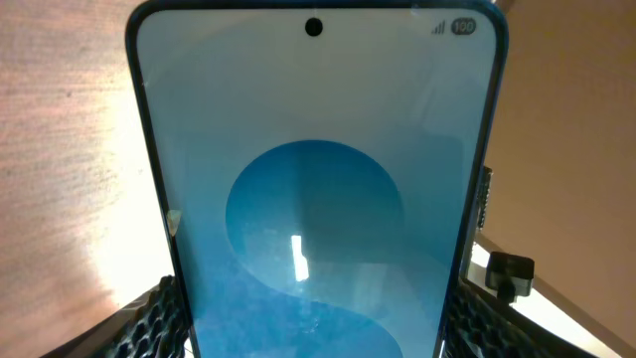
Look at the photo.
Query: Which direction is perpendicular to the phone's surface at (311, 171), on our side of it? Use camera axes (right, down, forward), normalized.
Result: [-0.03, 0.36, -0.93]
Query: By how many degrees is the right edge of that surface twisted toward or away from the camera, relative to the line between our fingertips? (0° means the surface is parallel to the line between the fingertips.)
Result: Toward by 2°.
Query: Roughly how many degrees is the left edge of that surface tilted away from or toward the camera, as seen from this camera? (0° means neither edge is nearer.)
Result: Away by 3°.
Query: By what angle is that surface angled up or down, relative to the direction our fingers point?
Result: Up by 5°.
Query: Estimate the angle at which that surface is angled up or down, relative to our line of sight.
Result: Down by 20°.
